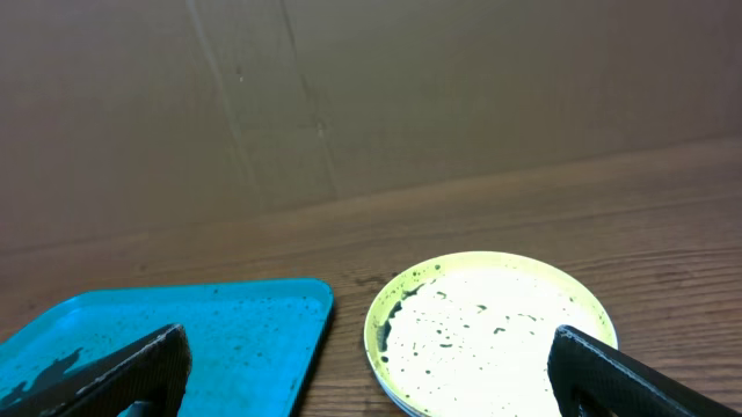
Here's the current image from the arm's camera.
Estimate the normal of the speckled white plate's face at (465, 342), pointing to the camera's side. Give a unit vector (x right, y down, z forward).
[-0.19, -0.87, -0.46]
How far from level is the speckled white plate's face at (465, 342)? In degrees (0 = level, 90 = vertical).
2°
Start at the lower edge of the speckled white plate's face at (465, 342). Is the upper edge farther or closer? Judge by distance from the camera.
farther
